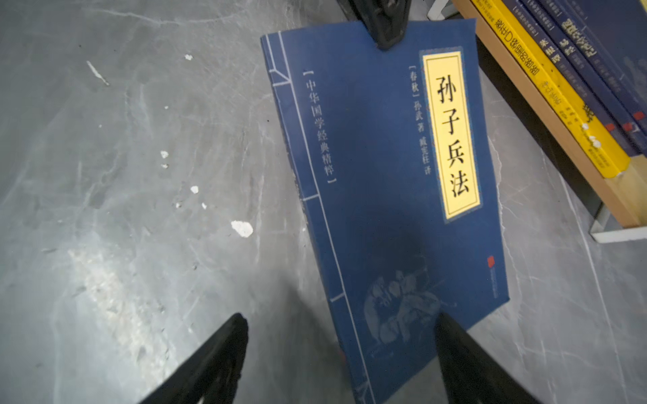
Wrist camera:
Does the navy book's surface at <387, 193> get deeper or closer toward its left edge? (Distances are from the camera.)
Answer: closer
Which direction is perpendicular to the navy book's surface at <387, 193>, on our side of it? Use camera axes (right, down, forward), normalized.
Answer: [0.35, 0.08, -0.93]
